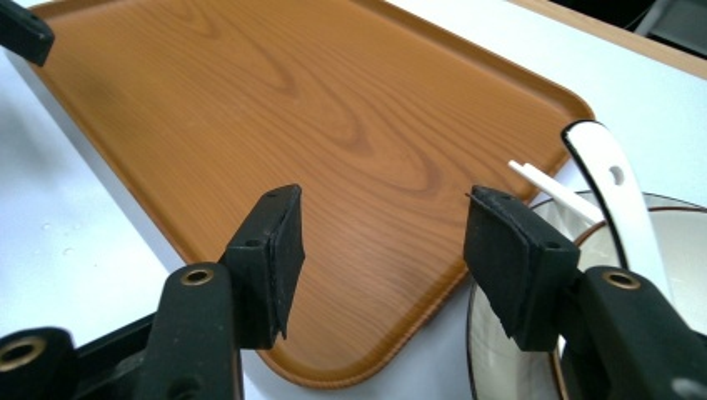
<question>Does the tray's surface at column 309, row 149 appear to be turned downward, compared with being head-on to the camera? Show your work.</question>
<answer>Normal (right, down, forward): x=0.06, y=-0.61, z=-0.79
Result: no</answer>
